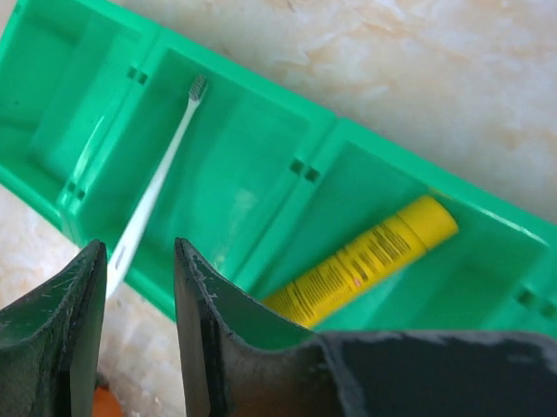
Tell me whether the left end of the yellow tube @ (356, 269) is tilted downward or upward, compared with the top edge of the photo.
Down
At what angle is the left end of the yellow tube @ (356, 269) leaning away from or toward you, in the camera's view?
3 degrees away
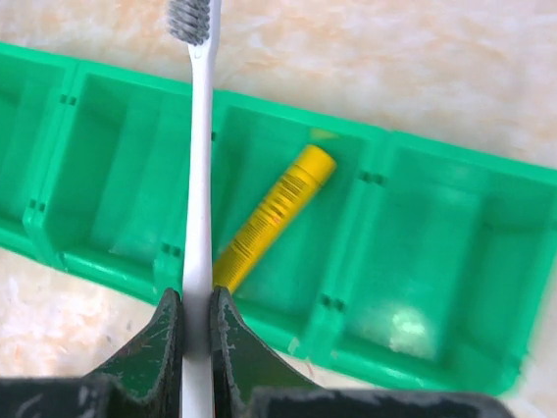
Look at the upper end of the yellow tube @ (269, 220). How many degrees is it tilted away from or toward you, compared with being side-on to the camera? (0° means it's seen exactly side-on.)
0 degrees
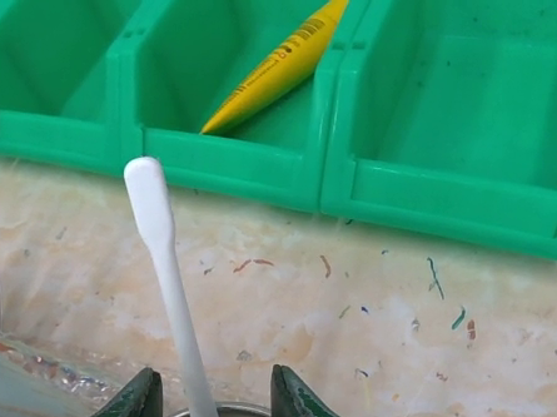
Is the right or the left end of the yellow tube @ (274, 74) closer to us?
Left
